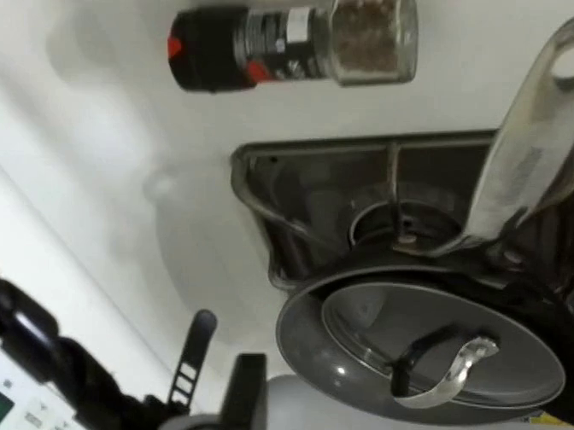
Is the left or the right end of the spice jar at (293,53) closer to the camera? The right end.
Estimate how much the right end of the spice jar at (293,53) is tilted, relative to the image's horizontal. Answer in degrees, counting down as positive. -2
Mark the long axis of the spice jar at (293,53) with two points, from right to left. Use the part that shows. (416,49) and (168,56)
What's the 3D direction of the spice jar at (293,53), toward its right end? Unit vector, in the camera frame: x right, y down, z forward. [0.97, 0.02, -0.26]
